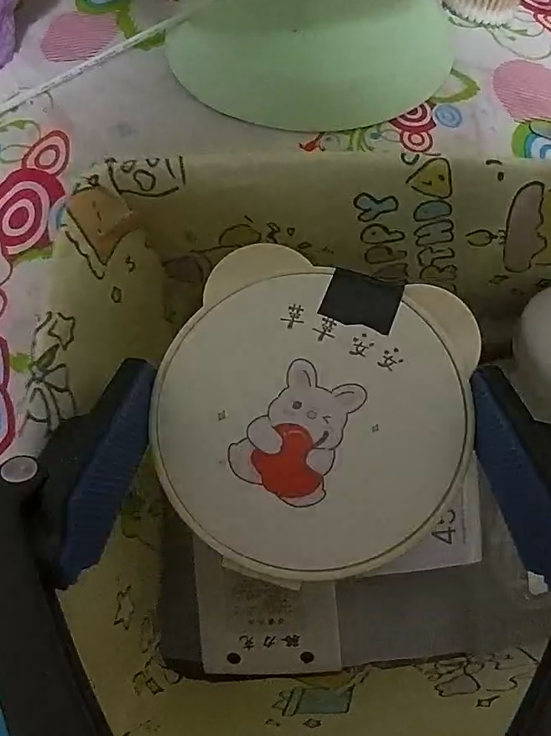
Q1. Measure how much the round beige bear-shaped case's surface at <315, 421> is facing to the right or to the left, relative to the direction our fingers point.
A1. To the left by 1°.

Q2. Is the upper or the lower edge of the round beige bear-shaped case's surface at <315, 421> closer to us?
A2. The lower edge.

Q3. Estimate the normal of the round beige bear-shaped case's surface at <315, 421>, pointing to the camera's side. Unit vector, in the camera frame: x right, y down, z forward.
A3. [-0.06, -0.25, -0.97]

